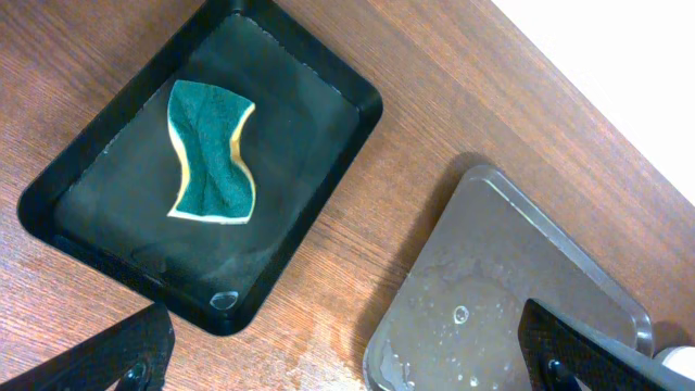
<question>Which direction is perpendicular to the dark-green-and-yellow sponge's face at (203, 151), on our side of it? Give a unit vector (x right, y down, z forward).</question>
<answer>[0.32, -0.06, -0.94]</answer>
